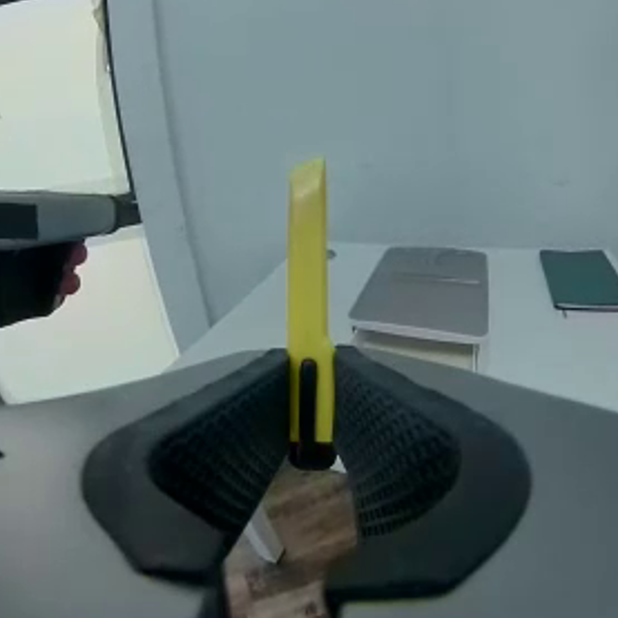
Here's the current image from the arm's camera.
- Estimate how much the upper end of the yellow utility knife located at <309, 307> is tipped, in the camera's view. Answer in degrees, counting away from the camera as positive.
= 0
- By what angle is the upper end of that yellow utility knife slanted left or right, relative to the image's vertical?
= left by 1 deg
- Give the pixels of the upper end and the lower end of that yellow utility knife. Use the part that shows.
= <308, 159> and <312, 469>
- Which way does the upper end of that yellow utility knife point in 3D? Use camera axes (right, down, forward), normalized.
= x=-0.01, y=-1.00, z=-0.01
